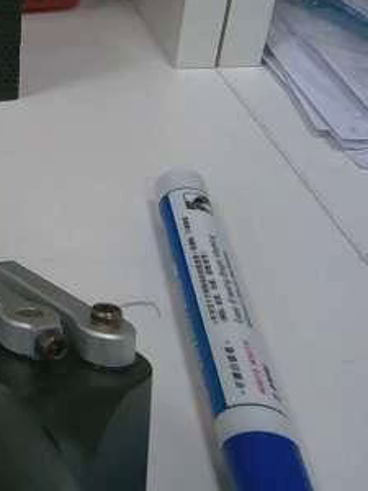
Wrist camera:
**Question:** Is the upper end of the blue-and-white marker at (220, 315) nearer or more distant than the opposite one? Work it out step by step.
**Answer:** Ends: upper (176, 169); lower (274, 490)
Axis, lower to upper (right, down, forward): (-0.14, -0.68, 0.72)
Result: more distant

